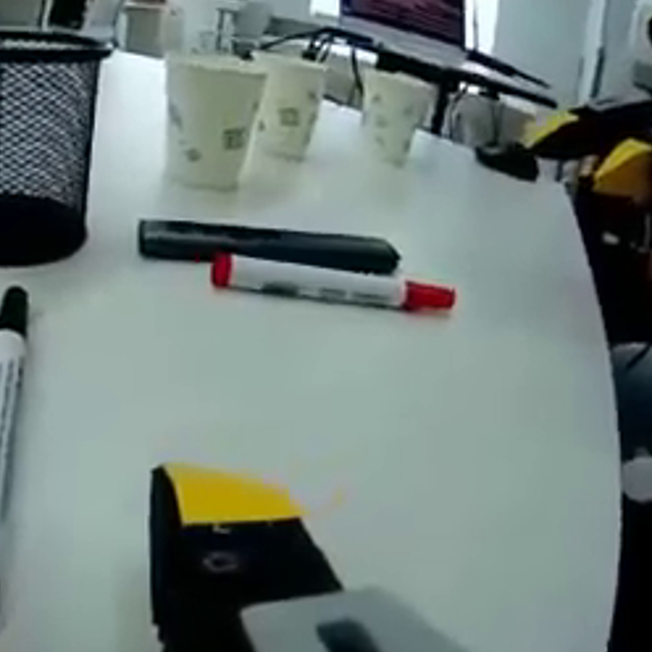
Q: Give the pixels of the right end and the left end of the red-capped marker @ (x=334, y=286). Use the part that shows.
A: (x=455, y=301) and (x=211, y=269)
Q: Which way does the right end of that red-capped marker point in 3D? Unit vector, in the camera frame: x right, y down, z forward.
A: x=0.93, y=0.12, z=0.34
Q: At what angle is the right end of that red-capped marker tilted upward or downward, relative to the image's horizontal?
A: 7 degrees down
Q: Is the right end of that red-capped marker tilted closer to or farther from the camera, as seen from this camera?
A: Farther
